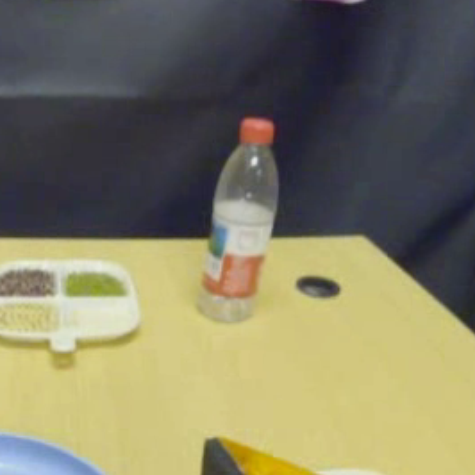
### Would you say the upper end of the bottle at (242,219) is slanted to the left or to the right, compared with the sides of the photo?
right

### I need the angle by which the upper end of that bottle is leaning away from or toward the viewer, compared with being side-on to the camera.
16 degrees toward

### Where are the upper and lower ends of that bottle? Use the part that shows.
(257,117) and (222,321)

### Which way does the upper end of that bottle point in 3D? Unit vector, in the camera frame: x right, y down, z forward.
[0.14, -0.94, -0.31]

